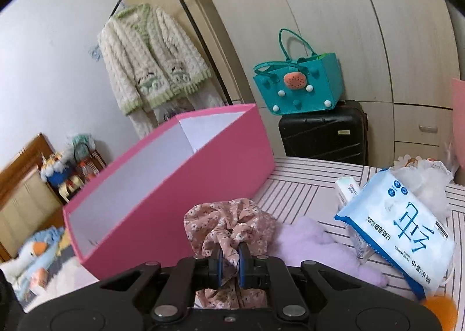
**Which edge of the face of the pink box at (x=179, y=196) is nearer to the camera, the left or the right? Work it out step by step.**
Normal (right, down, forward): [0.74, 0.09, -0.67]
Result: left

